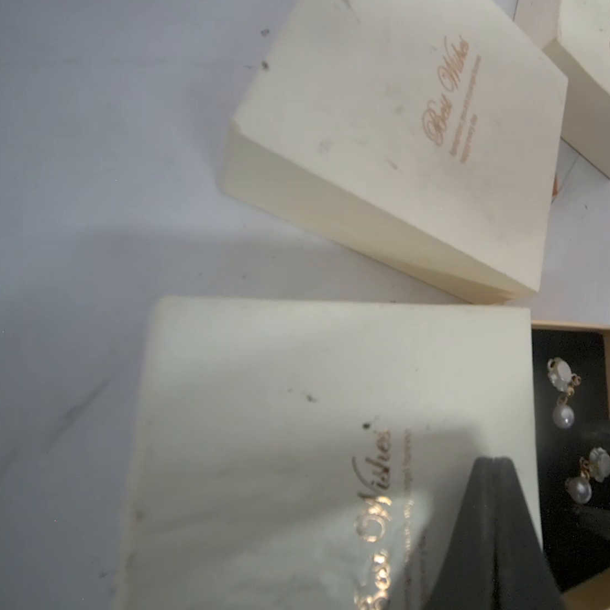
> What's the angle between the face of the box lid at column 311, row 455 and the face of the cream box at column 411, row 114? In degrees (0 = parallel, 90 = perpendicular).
2°
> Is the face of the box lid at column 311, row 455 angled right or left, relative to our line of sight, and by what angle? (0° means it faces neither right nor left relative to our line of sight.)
12° right
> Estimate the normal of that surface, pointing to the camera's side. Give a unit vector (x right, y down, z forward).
x=0.17, y=-0.13, z=-0.98
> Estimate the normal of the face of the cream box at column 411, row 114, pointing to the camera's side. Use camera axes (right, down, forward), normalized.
x=0.19, y=-0.12, z=-0.97
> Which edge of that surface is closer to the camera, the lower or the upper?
The lower edge
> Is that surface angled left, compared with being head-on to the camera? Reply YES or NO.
NO
